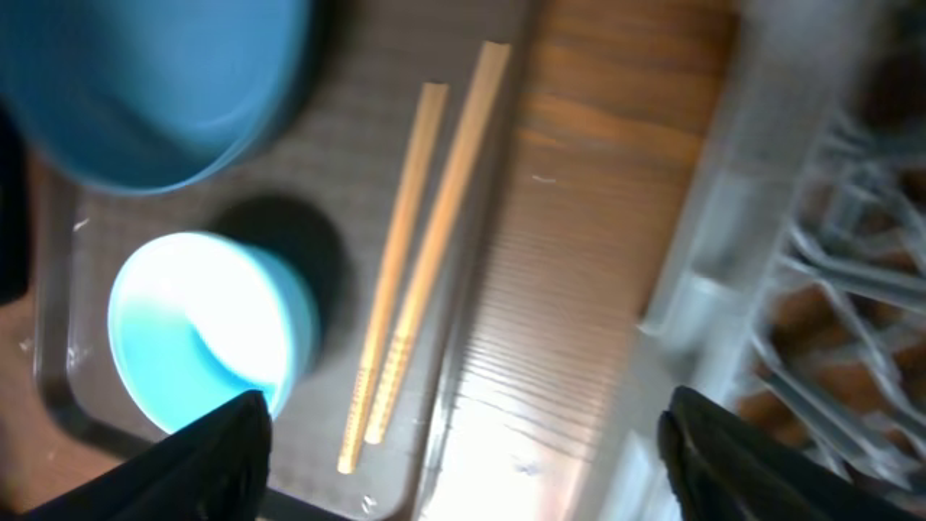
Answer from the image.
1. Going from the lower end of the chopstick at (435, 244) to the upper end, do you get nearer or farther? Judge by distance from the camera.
nearer
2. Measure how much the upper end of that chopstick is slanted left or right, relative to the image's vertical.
18° right
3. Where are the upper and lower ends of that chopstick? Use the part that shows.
(500, 42) and (370, 443)
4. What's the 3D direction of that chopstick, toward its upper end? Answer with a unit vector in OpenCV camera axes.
(0.31, -0.93, -0.18)
